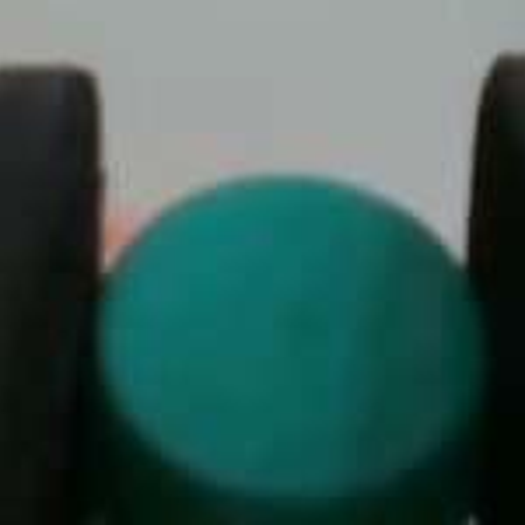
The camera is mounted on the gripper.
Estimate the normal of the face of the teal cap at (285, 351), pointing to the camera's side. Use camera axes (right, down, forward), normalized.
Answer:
(0.08, -0.68, -0.73)
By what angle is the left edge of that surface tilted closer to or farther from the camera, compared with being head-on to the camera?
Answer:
7 deg closer to the camera
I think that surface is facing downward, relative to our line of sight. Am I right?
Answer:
nope
